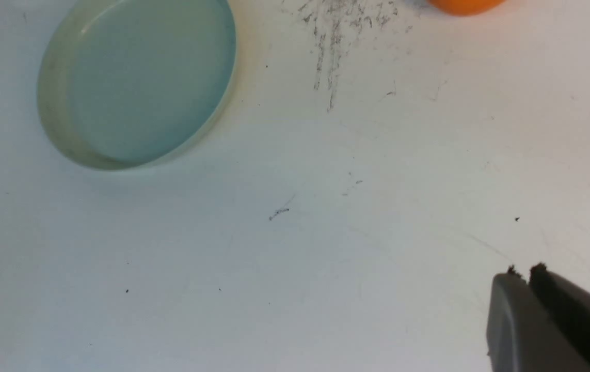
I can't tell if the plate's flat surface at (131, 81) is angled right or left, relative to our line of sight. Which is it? left
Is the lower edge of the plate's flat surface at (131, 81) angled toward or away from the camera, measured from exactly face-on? toward
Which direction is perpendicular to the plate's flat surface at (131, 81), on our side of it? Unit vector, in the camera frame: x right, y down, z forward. x=-0.35, y=-0.28, z=-0.89
